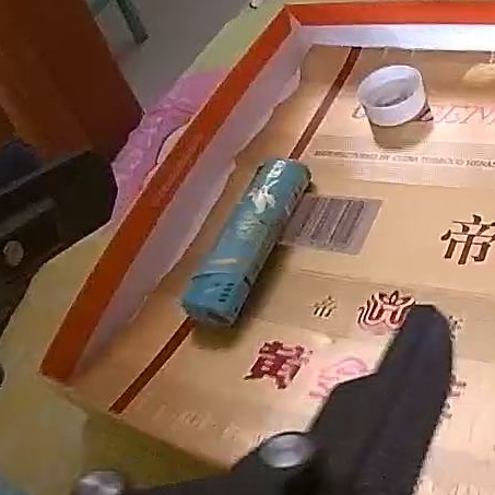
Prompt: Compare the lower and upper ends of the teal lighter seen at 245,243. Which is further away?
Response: The upper end.

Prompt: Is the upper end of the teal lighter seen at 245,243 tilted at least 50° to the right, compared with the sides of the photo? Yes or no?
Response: No.

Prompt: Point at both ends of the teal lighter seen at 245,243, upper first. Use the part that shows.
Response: 292,156 and 201,331

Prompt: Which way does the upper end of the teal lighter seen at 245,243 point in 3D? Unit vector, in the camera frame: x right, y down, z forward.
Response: x=0.42, y=-0.76, z=0.50

